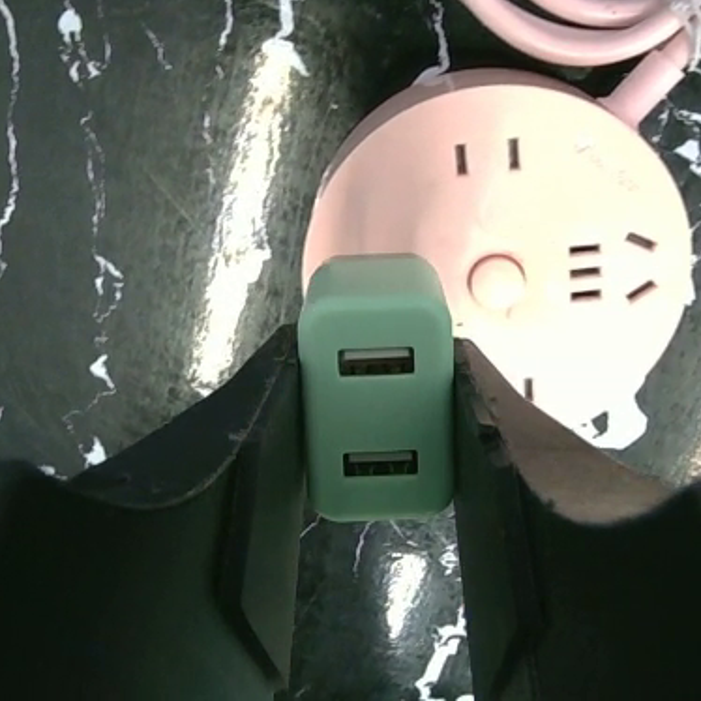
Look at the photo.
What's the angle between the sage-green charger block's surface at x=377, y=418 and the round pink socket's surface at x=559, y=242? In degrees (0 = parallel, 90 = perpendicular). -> 15 degrees
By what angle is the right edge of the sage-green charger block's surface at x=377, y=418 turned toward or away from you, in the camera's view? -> 1 degree toward
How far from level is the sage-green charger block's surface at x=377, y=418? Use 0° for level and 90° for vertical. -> 16 degrees
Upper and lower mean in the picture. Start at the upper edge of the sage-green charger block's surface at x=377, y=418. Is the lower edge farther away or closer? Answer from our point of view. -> farther away
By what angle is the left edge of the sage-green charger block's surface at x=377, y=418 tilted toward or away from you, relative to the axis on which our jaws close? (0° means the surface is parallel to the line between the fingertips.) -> 0 degrees
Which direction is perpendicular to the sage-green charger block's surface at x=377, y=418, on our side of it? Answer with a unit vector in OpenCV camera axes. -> x=-0.05, y=0.21, z=-0.98
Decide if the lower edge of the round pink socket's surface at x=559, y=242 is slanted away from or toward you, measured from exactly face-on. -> away
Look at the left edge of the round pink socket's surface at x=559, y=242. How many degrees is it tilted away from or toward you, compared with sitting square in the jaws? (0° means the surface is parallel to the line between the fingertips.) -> 2 degrees toward
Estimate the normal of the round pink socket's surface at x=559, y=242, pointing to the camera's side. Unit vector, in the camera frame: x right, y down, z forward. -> x=-0.02, y=0.45, z=-0.89
